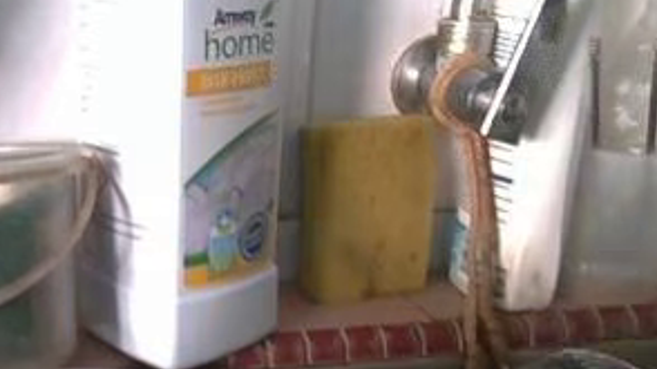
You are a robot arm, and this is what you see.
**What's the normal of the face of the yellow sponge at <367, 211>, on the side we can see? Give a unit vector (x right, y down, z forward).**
(0.41, 0.19, -0.89)

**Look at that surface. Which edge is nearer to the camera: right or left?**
The left edge.

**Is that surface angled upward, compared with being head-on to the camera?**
No.

